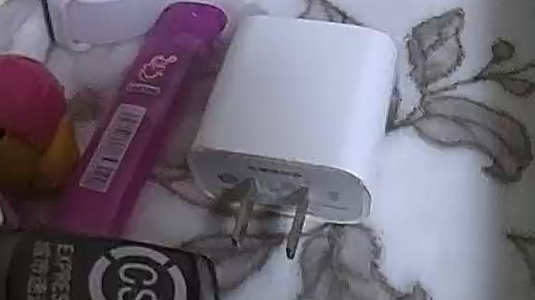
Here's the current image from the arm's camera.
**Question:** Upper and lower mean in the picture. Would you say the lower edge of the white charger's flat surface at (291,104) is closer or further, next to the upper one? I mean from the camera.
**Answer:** closer

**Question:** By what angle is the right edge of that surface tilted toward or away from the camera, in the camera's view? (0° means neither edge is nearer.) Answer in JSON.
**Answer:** {"direction": "toward", "degrees": 5}

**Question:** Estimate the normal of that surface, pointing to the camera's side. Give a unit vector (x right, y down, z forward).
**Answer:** x=-0.10, y=-0.52, z=-0.85

